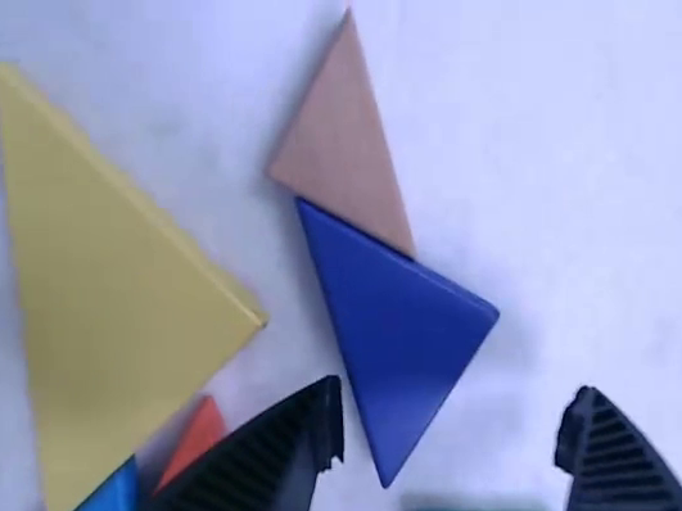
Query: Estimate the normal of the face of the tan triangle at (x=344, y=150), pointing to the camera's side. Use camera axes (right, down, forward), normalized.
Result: (0.02, 0.20, -0.98)
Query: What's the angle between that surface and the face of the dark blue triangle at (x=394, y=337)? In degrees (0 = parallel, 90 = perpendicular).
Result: 3 deg
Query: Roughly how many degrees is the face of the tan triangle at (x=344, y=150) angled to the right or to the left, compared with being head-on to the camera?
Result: to the right by 2 deg
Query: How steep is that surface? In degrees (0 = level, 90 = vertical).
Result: 2 deg
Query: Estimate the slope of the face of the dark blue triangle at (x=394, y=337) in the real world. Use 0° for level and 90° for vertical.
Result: 1 deg
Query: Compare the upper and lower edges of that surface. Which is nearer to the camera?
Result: the upper edge
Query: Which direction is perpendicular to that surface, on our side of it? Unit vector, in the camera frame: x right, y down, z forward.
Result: (-0.01, 0.16, -0.99)
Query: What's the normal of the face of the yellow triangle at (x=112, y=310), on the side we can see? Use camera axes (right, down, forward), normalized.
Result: (-0.04, 0.21, -0.98)
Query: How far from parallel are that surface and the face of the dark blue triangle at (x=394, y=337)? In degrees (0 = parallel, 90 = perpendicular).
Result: 4 deg
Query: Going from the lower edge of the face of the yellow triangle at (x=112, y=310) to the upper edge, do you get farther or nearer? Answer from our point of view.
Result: nearer
